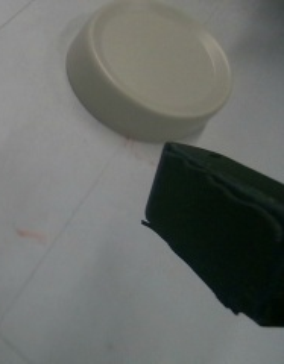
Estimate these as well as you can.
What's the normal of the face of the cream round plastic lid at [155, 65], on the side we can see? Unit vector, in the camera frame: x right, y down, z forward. x=0.58, y=-0.36, z=-0.73
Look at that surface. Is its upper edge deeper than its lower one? yes
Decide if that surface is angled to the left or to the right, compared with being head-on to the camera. to the right
